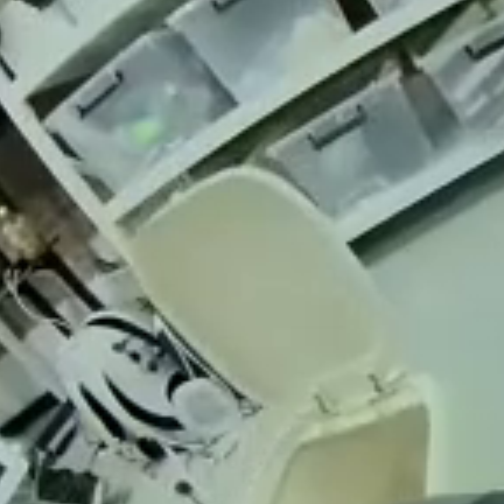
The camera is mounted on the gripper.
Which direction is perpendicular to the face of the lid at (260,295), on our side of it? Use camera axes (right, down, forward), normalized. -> x=-0.32, y=0.57, z=-0.76
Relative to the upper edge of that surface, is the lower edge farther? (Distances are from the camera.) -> Yes
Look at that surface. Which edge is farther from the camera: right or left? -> Left
